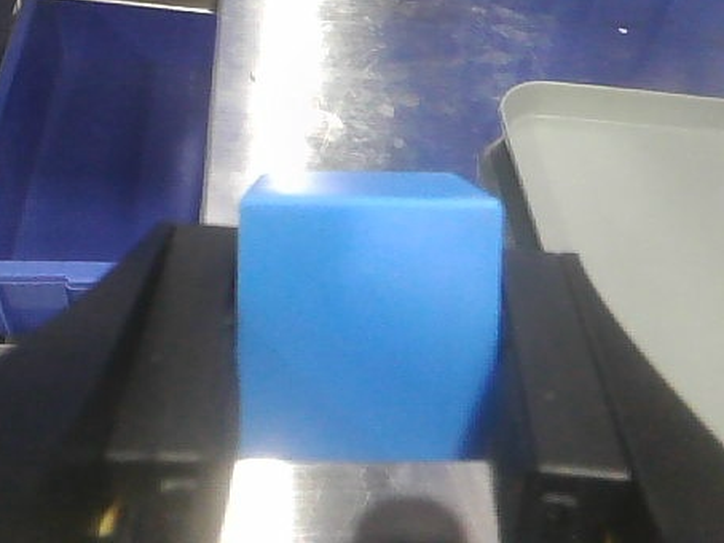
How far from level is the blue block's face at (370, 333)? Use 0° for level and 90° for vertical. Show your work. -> Normal (right, down, forward): x=0.07, y=0.49, z=-0.87
Up: x=0.14, y=-0.64, z=-0.76
Result: 69°
